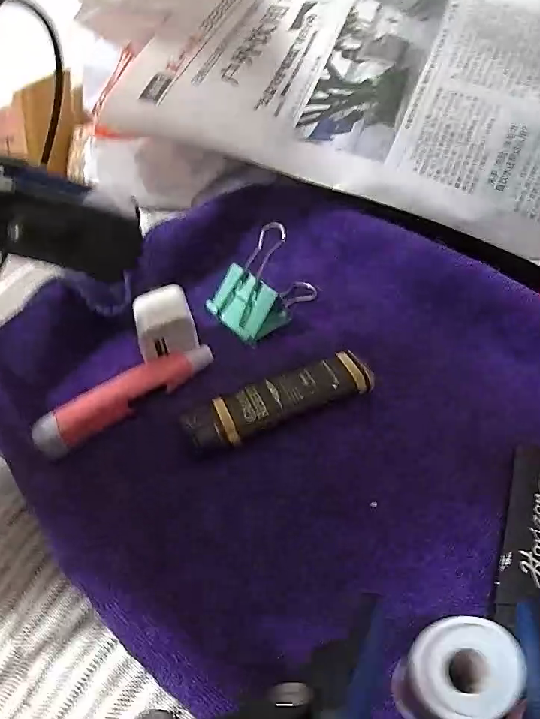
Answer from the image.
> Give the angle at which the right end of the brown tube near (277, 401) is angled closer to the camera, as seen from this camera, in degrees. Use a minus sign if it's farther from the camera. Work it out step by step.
Ends: right (369, 365); left (187, 441)
Axis, left to right (right, down, forward): (0.92, -0.32, 0.24)
Result: -14
